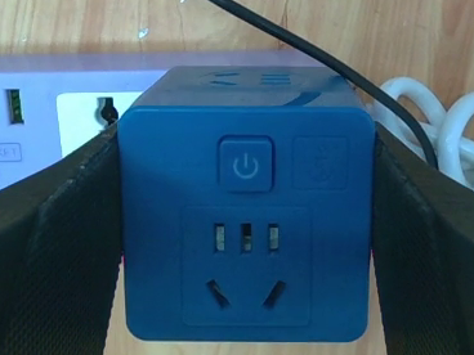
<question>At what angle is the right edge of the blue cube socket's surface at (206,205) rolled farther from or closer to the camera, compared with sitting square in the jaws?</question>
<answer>1 degree closer to the camera</answer>
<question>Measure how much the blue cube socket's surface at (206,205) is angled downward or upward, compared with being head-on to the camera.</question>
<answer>21 degrees downward</answer>
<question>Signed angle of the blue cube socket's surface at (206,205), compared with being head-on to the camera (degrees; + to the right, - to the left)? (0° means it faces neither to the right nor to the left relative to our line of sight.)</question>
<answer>-8</answer>
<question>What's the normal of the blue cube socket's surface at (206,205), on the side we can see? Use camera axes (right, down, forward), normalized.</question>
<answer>(-0.08, 0.32, -0.94)</answer>
